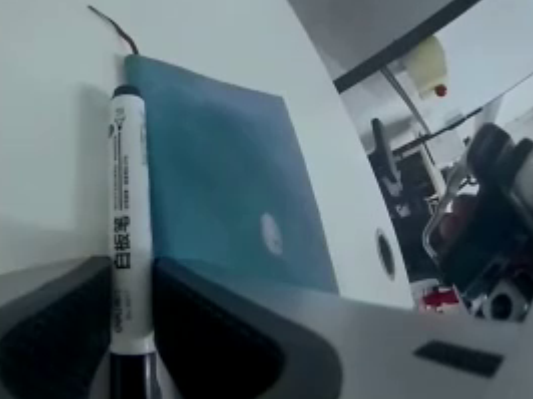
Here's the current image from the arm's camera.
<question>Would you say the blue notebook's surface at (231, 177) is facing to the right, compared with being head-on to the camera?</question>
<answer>Yes.</answer>
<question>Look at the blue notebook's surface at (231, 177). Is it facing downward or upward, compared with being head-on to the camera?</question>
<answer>Up.</answer>
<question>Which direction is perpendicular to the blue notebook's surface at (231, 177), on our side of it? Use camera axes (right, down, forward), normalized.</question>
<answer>(0.80, -0.28, -0.52)</answer>
